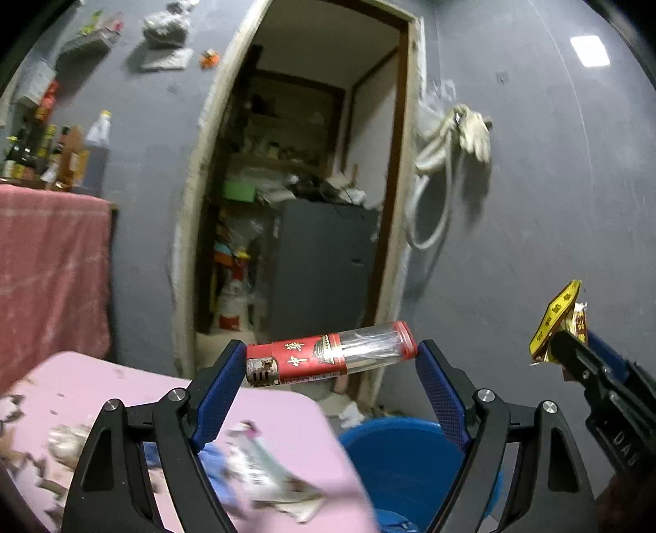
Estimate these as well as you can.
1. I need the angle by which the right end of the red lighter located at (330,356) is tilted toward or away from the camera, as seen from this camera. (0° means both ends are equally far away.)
Away by 4°
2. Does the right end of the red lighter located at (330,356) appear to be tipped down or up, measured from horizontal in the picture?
Up
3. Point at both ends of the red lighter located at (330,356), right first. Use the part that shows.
(415,339) and (244,367)
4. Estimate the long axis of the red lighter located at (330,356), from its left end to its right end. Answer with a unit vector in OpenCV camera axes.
x=0.98, y=-0.13, z=0.11
